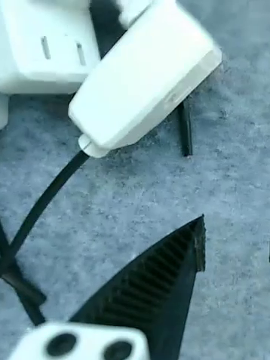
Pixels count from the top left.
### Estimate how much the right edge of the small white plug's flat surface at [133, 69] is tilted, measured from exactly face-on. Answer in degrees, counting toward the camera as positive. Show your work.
Normal (right, down, forward): (-0.34, 0.30, -0.89)
Result: 20

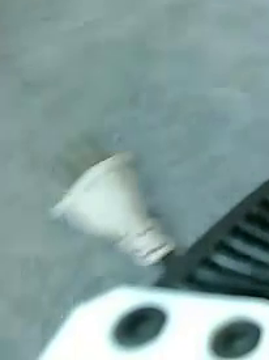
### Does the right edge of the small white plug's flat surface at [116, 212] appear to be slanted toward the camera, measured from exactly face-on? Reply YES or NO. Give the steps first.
Normal (right, down, forward): (-0.62, 0.31, -0.72)
Result: YES

